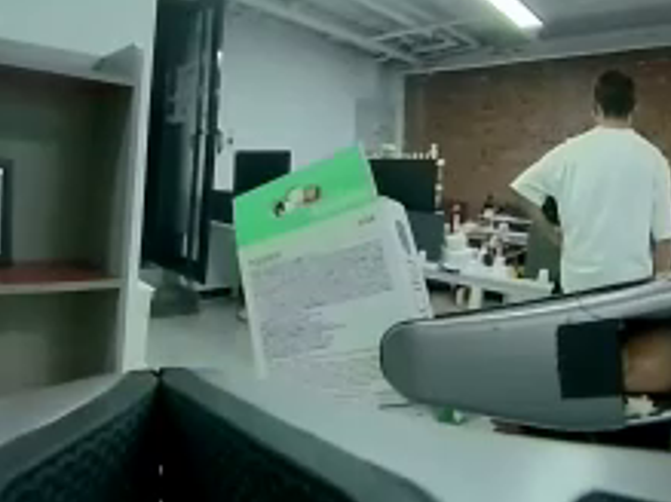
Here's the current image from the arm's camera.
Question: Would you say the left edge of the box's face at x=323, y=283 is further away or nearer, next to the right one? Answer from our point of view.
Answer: further away

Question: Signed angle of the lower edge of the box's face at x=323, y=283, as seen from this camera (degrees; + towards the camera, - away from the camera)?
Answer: -3

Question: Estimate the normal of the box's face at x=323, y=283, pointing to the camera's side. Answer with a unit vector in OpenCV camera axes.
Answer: [-0.32, 0.00, -0.95]

